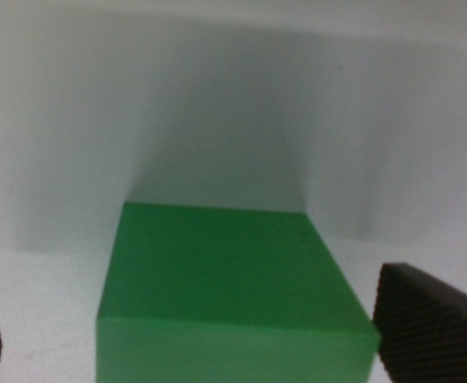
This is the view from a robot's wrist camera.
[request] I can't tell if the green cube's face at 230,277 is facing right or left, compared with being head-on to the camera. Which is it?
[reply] right
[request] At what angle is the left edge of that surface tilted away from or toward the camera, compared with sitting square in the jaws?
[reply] 6 degrees toward
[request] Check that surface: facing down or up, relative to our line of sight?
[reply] up
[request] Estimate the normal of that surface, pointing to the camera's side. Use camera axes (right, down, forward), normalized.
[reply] (0.12, -0.92, -0.38)
